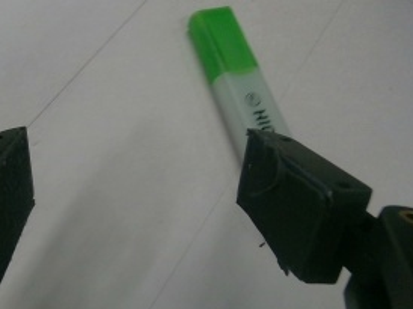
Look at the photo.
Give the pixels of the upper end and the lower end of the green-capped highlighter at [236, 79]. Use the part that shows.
[203, 8] and [268, 148]
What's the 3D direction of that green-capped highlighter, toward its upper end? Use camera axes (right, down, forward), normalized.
(-0.36, -0.90, 0.25)
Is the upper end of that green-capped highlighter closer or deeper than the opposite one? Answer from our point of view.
Deeper
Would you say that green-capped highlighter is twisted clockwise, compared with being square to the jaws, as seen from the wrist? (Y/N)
N
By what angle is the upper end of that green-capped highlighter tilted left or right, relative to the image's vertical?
25° left
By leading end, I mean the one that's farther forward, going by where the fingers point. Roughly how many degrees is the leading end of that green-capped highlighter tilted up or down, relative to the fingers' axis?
56° up
